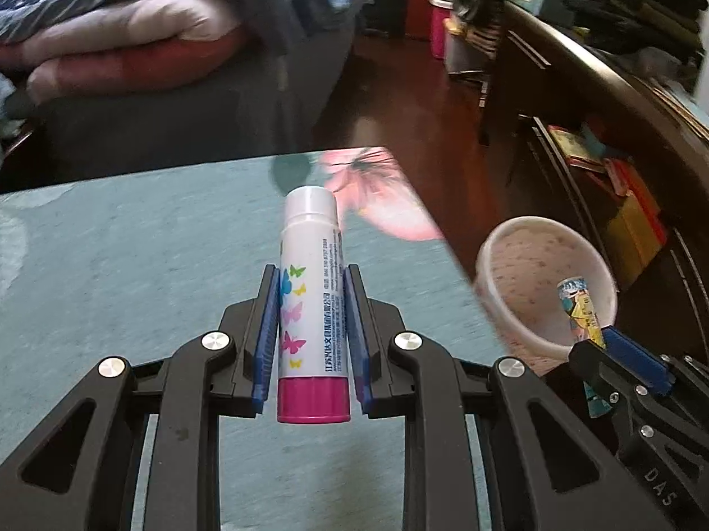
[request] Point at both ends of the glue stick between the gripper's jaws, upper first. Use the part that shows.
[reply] (312,185) and (314,424)
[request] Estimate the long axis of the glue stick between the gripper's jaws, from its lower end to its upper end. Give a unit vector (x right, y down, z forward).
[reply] [-0.07, -0.91, 0.42]
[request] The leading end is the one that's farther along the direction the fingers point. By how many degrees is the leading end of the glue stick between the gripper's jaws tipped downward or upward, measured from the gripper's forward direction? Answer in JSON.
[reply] {"direction": "up", "degrees": 37}
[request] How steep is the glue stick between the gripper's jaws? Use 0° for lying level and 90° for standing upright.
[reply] 13 degrees
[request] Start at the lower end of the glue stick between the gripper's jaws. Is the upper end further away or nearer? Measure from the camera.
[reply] Further away
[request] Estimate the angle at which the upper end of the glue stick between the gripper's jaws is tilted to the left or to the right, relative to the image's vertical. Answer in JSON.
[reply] {"direction": "none", "degrees": 0}
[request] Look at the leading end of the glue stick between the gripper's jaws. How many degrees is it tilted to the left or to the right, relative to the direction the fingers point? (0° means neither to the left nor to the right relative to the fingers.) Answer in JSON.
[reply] {"direction": "none", "degrees": 0}
